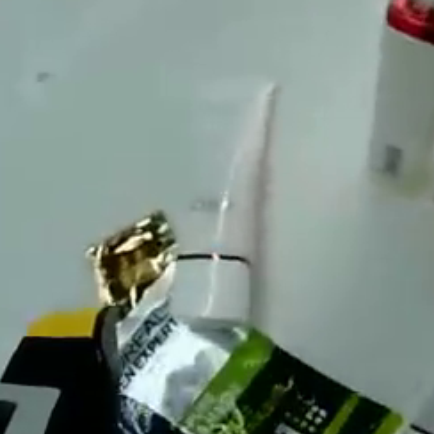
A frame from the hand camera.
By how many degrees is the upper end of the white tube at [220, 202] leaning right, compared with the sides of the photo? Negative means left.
6
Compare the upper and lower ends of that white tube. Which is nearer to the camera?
Lower.
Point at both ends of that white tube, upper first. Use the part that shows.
[237, 76] and [211, 327]
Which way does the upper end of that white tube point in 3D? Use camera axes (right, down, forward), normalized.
[0.09, -0.79, 0.61]
